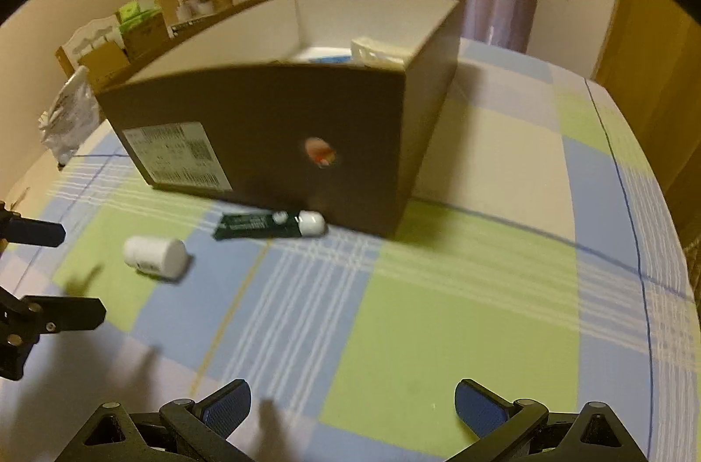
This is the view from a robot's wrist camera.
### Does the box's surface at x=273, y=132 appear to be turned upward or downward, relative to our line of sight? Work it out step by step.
Normal (right, down, forward): (-0.34, 0.73, -0.59)
Result: downward

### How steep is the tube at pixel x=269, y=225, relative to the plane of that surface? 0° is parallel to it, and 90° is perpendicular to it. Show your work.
Ends: right x=327, y=224; left x=211, y=229
Axis, left to right (right, down, forward): (0.99, 0.00, -0.16)
Other normal: (-0.34, 0.73, -0.59)
Result: 14 degrees

